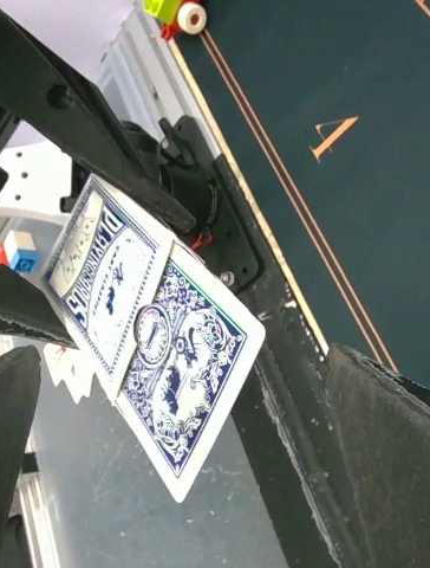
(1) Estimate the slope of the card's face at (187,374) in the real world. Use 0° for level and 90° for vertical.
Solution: 2°.
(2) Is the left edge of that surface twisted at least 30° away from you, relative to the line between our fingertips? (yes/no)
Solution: Yes.
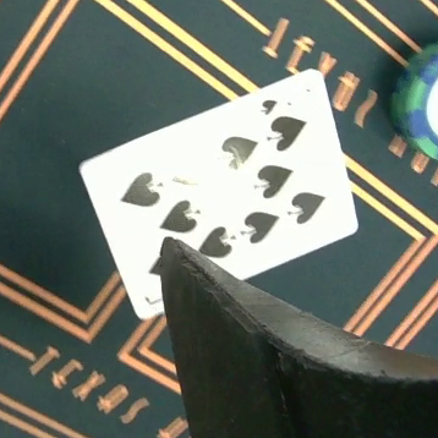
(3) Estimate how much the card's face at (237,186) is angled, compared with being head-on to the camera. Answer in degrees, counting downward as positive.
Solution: 16
